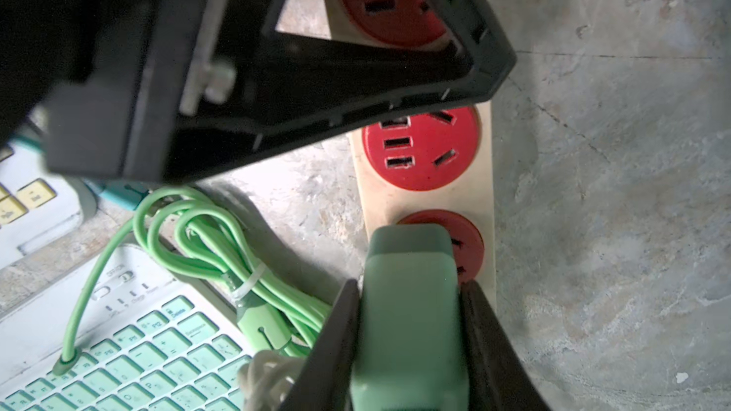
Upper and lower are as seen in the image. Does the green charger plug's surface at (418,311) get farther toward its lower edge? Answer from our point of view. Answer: No.
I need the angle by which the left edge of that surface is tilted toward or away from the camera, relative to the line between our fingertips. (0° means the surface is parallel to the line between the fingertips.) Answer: 2° away from the camera.
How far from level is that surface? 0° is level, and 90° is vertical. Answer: 81°.
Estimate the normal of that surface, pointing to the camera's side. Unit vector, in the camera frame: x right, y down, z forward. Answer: x=-0.11, y=-0.72, z=-0.69
